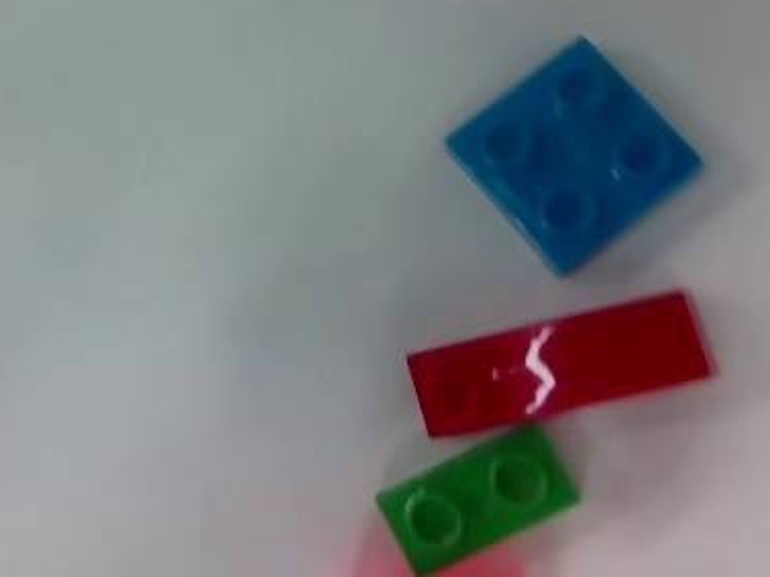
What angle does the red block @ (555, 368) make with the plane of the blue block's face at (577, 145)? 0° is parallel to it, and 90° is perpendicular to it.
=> 3°
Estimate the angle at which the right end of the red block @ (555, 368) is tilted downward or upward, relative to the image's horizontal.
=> Upward by 13°
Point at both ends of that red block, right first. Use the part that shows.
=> (701, 334) and (418, 401)
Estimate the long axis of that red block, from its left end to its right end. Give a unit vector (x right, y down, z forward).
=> [0.96, -0.27, -0.10]
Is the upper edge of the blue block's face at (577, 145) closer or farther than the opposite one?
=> Farther
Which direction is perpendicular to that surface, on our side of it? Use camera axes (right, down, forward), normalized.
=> [-0.07, -0.09, -0.99]
